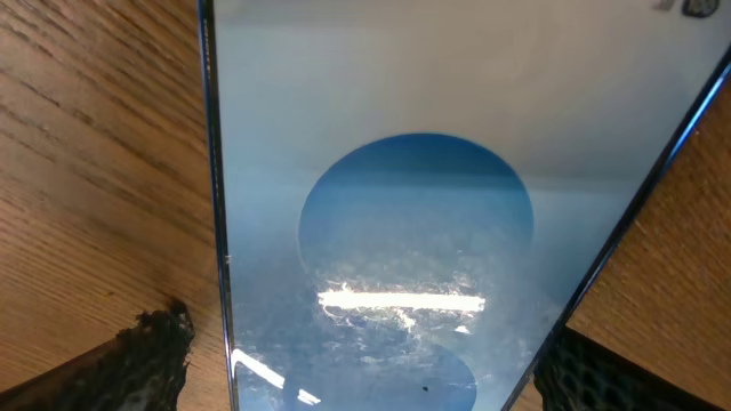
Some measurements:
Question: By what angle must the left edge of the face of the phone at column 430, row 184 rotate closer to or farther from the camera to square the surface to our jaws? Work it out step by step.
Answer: Normal (right, down, forward): [-0.03, 0.48, -0.88]
Line between the fingertips: [1.00, 0.01, 0.00]
Result: Turn it 1° closer to the camera.

